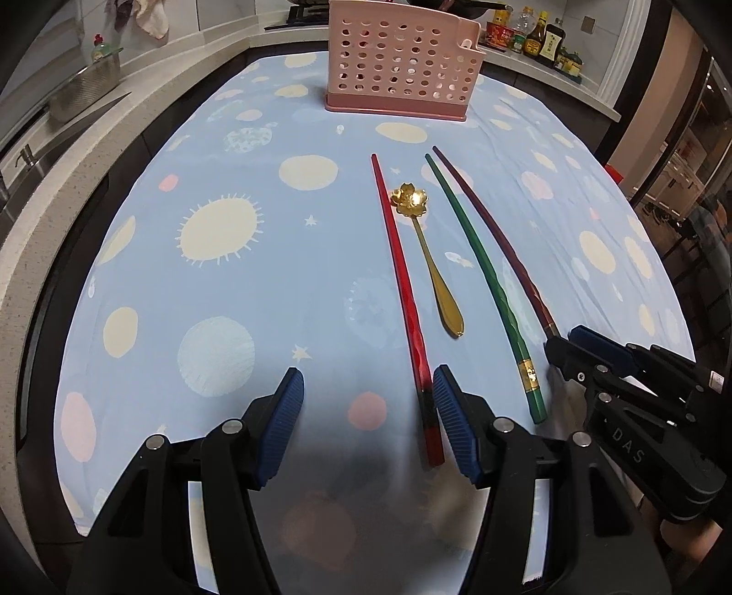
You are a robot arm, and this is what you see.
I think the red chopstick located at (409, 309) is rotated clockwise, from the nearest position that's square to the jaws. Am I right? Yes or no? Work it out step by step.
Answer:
Ends: upper (373, 153); lower (436, 466)
Axis, lower to upper (right, down, forward): x=-0.11, y=-0.87, z=0.48
Fingers: x=-0.01, y=-0.27, z=0.96
Result: no
